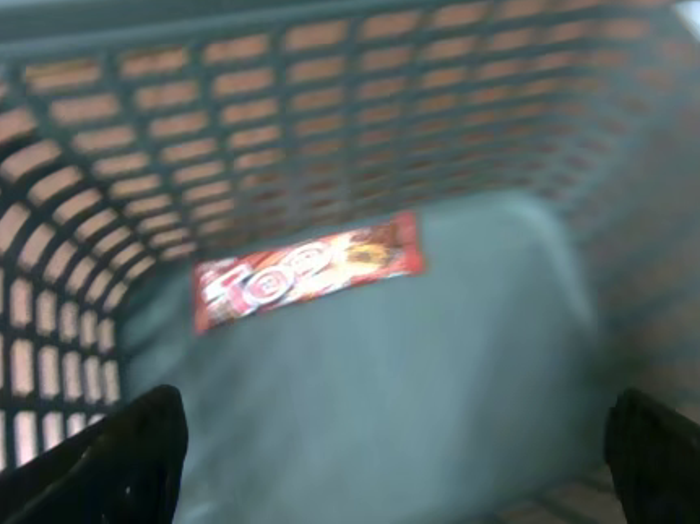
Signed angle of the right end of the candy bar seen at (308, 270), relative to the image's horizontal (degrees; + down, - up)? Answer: -15
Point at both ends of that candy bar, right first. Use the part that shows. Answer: (420, 239) and (188, 303)
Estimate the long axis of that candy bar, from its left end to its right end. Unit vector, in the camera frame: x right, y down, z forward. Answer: (0.95, -0.26, 0.14)
